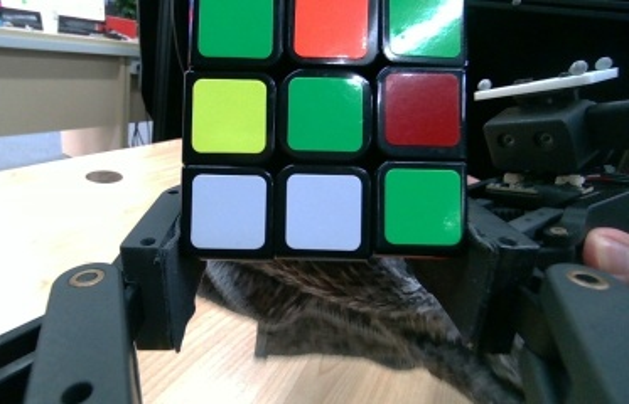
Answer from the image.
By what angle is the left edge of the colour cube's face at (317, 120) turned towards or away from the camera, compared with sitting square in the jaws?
0°
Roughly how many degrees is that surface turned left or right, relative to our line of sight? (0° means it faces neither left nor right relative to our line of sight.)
7° right
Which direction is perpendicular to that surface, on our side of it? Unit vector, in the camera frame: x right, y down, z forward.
[0.12, 0.03, -0.99]
